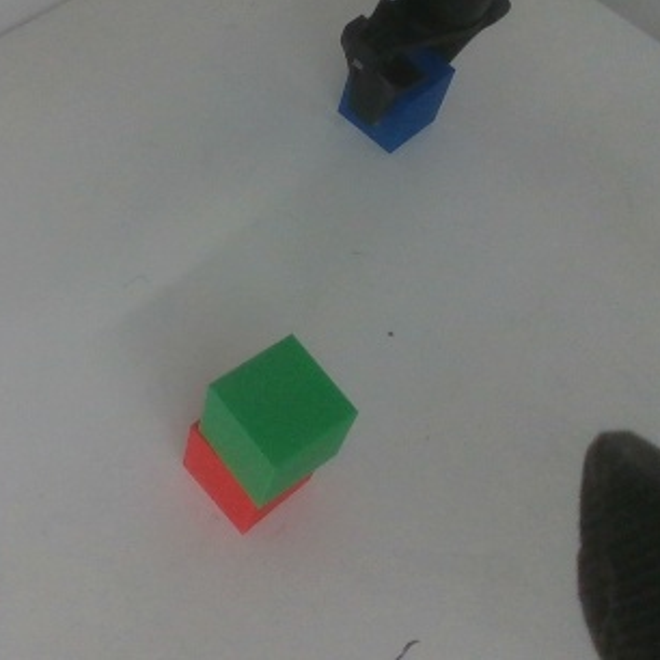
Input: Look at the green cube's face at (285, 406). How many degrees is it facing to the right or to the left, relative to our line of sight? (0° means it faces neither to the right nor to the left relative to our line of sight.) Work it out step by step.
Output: Normal (right, down, forward): x=0.18, y=-0.43, z=-0.88
Result: 9° right
